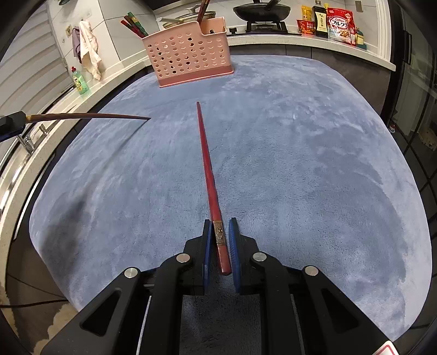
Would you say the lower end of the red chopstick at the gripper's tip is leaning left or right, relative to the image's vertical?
Right.

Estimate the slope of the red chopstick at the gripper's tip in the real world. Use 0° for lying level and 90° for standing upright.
1°.

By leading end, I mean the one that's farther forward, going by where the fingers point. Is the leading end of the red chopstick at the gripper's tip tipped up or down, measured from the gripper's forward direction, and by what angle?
37° up.

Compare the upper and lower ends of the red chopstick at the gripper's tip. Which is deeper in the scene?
The upper end.

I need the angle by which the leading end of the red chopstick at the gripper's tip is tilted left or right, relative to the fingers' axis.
12° left.

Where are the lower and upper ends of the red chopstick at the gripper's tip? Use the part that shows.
(227, 274) and (197, 101)

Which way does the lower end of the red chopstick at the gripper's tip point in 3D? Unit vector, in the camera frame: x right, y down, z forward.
x=0.16, y=0.75, z=-0.64

